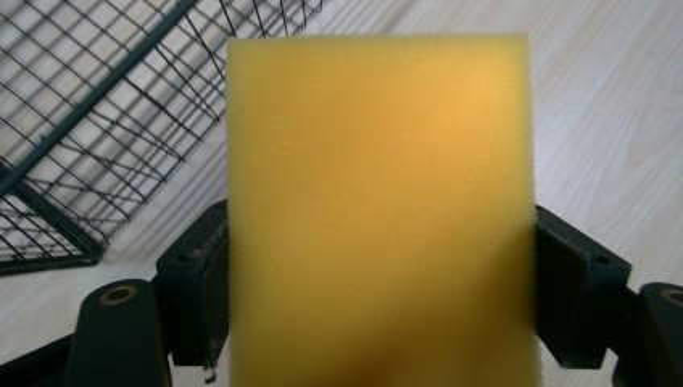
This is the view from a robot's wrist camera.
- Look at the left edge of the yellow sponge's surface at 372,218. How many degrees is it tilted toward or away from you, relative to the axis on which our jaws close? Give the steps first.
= Normal (right, down, forward): (0.00, 0.01, -1.00)
Line between the fingertips: (1.00, 0.00, 0.00)
Result: 0°
